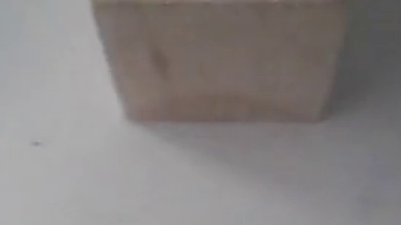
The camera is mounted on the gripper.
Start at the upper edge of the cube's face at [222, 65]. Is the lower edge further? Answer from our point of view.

yep

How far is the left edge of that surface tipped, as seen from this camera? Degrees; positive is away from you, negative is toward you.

6

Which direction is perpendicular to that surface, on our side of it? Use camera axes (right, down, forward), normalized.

[-0.06, 0.89, -0.45]

